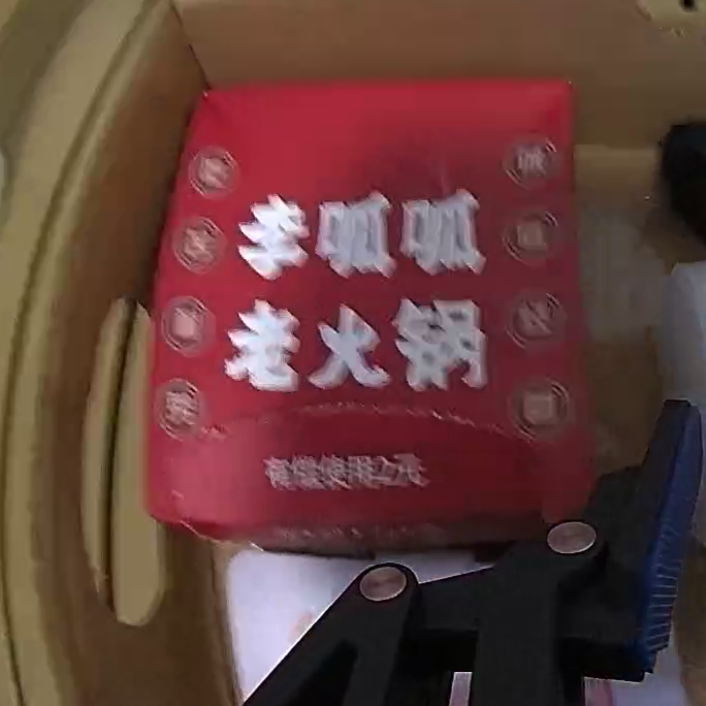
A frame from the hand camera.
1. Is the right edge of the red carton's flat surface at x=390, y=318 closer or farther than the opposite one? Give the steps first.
Normal (right, down, forward): (-0.27, -0.26, -0.93)
Result: closer
